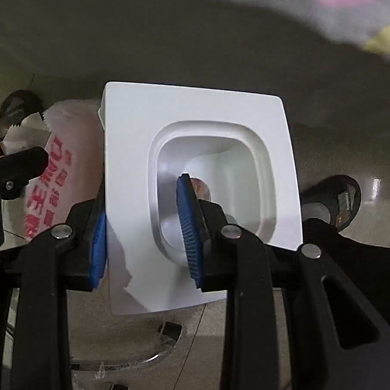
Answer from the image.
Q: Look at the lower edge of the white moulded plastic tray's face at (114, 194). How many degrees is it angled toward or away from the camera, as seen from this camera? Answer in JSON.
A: {"direction": "toward", "degrees": 5}
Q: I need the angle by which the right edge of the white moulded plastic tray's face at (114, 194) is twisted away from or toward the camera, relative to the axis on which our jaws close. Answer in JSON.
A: {"direction": "away", "degrees": 10}
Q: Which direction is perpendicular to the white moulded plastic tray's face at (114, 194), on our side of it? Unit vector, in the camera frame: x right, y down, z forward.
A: [0.35, -0.10, -0.93]
